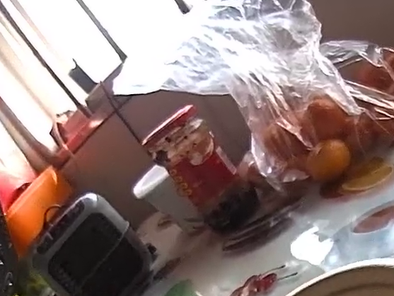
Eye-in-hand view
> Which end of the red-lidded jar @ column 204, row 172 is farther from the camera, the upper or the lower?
Lower.
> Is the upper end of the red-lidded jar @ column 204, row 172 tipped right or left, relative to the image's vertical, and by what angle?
38 degrees left.
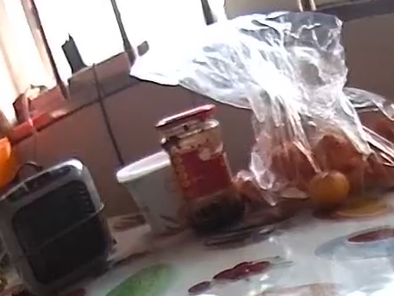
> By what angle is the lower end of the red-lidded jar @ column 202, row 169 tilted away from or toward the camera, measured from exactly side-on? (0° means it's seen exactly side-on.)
10 degrees away.
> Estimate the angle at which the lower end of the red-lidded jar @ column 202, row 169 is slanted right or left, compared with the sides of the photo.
15 degrees right.
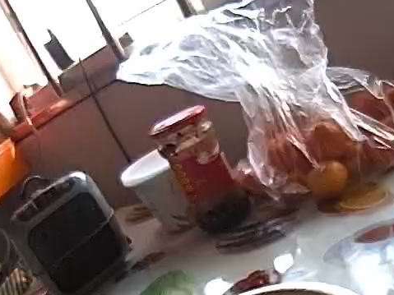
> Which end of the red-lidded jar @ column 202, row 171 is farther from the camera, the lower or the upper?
Lower.
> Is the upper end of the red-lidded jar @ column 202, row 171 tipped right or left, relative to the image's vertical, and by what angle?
26 degrees left.
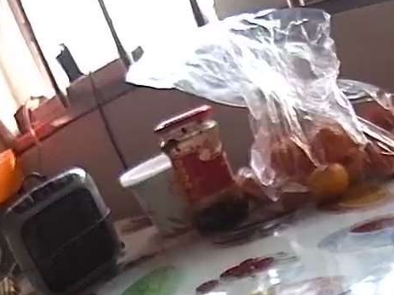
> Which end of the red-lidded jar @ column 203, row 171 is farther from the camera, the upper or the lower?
Lower.
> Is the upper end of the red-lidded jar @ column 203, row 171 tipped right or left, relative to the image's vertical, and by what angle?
23 degrees left.
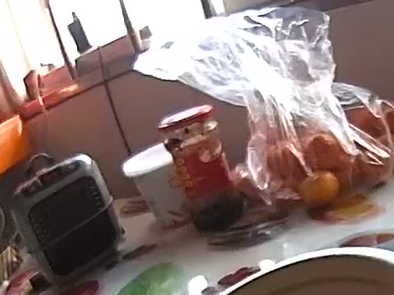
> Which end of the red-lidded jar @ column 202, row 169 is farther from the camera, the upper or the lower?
Lower.
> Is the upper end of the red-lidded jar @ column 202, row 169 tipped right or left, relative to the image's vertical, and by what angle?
16 degrees left.
